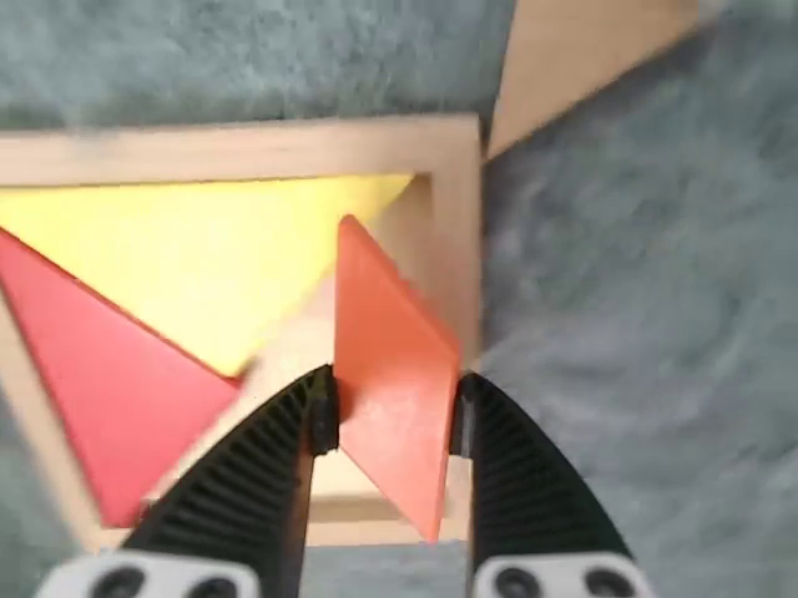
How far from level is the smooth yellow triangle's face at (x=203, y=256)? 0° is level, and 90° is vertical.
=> 1 degree
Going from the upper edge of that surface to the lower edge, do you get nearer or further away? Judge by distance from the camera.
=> further away
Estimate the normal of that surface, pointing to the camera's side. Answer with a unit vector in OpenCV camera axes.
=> (-0.02, 0.49, -0.87)
